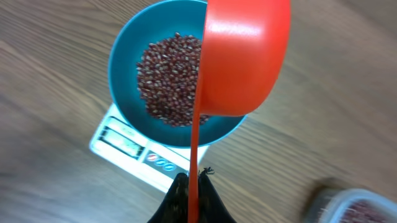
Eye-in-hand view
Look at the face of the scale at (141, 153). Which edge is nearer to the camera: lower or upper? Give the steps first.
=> Normal (right, down, forward): [0.02, 0.07, -1.00]
Result: Upper
